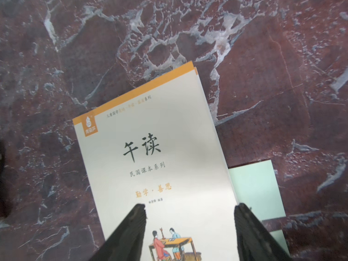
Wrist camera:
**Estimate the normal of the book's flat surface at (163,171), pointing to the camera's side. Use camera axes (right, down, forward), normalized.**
(-0.30, 0.07, -0.95)

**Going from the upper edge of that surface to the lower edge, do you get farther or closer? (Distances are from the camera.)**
farther

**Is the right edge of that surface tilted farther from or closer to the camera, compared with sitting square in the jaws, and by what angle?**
closer to the camera by 12°

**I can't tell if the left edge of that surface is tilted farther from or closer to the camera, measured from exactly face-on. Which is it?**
farther from the camera

